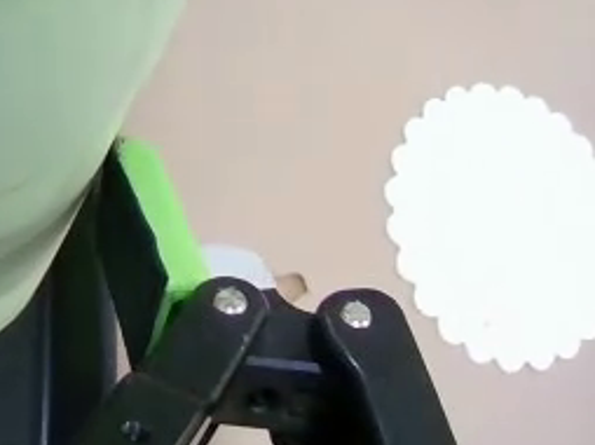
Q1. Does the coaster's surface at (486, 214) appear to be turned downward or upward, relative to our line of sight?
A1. upward

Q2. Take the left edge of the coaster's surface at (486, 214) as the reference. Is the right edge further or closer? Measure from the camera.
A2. further

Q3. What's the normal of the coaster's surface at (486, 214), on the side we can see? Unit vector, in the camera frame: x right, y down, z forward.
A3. (0.35, -0.39, -0.85)

